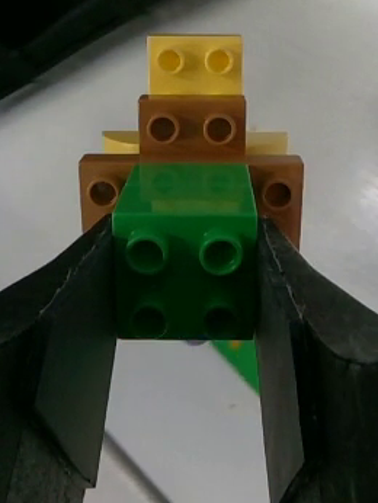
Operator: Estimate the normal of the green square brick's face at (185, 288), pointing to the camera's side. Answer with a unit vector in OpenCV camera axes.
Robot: x=-0.02, y=0.33, z=-0.94
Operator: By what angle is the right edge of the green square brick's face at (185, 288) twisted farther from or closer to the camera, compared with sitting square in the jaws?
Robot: farther by 1 degree
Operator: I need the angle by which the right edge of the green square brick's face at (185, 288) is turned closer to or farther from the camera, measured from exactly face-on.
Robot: closer by 2 degrees
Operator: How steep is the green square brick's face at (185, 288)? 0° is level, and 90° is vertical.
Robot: 39 degrees
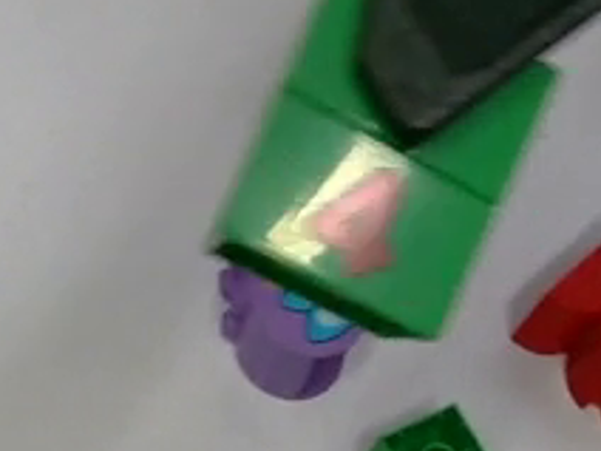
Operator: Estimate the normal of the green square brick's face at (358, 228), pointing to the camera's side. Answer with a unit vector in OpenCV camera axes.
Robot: x=0.14, y=0.00, z=-0.99
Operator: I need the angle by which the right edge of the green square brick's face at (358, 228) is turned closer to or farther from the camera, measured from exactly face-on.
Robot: farther by 11 degrees
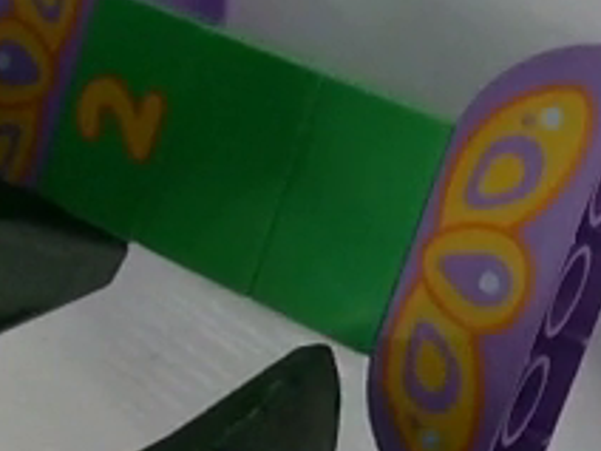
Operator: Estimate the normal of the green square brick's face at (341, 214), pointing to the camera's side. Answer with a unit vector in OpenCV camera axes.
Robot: x=-0.48, y=0.02, z=-0.88
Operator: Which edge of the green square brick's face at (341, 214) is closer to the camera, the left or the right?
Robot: right
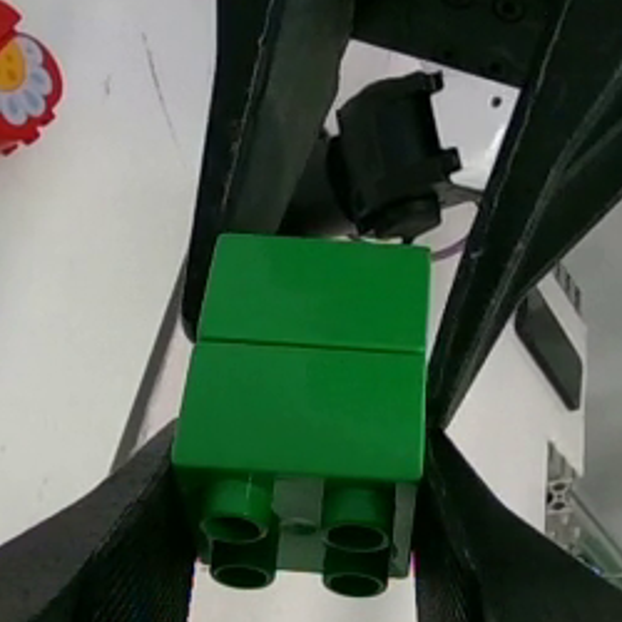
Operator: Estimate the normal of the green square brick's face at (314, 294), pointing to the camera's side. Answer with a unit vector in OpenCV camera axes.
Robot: x=-0.02, y=-0.59, z=-0.80
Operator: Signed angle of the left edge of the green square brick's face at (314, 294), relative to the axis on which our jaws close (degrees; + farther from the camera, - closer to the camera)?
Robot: -1
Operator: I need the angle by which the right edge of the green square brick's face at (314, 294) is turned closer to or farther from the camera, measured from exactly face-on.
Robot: closer by 1 degree
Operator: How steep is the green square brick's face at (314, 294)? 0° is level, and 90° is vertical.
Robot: 57 degrees
